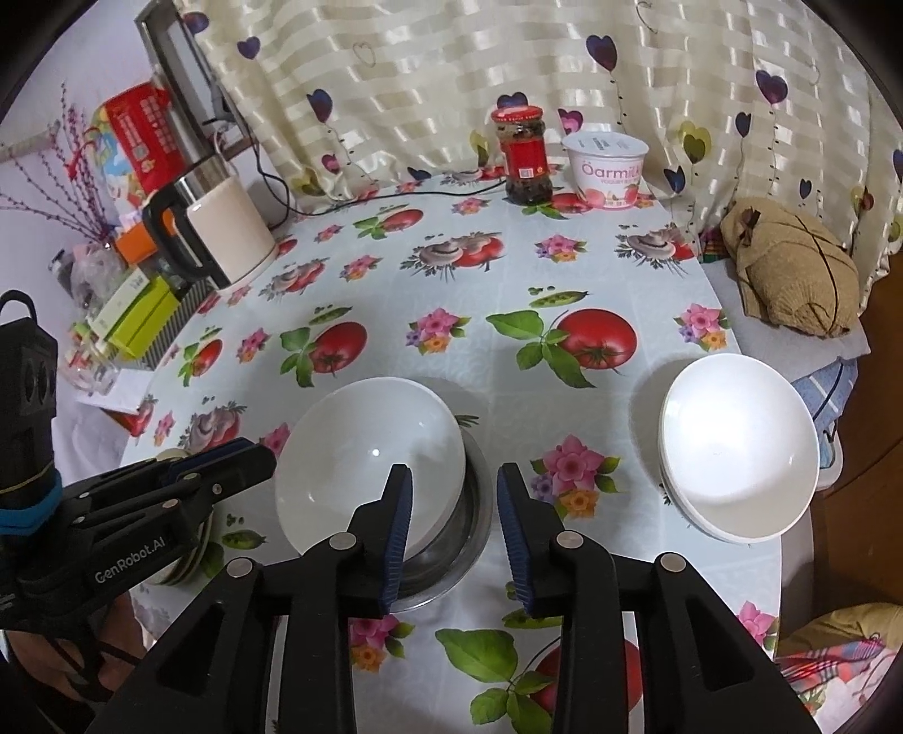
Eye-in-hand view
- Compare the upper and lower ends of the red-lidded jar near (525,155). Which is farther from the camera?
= the lower end
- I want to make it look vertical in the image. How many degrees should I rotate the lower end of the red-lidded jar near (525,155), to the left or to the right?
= turn it to the left by 7°
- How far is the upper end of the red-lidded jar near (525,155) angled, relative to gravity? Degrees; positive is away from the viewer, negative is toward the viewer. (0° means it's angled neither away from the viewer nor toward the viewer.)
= -1
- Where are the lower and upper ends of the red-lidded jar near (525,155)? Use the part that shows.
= (529,205) and (518,105)
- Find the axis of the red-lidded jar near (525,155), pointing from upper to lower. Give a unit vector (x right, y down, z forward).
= x=0.20, y=0.59, z=0.79
